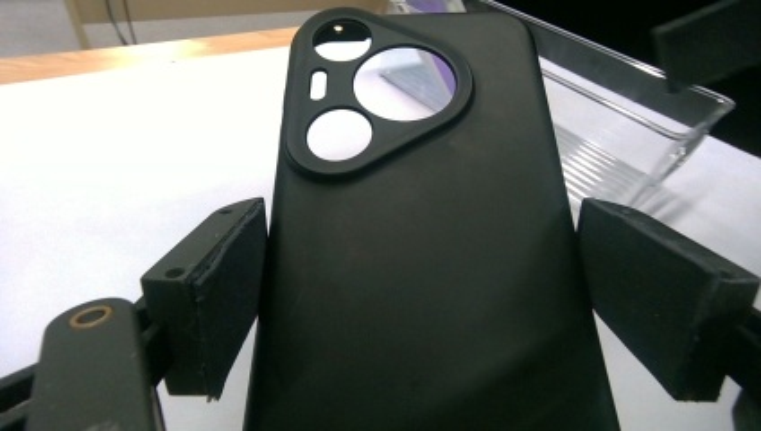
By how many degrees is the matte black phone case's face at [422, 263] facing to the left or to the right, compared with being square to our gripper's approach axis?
1° to the left
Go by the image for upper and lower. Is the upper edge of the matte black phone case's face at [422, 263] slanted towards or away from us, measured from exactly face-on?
away from us
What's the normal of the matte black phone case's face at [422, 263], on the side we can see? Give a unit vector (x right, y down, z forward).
(-0.02, -0.42, -0.91)
